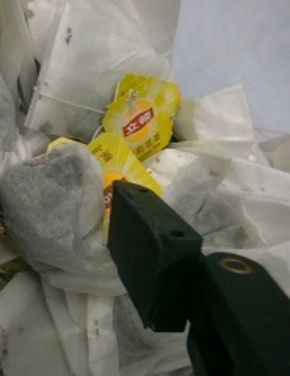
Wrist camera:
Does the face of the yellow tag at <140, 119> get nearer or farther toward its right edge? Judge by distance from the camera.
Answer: farther
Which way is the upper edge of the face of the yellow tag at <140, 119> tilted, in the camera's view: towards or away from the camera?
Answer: towards
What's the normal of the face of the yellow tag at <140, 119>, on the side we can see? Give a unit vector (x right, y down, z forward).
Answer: (0.69, 0.37, -0.62)
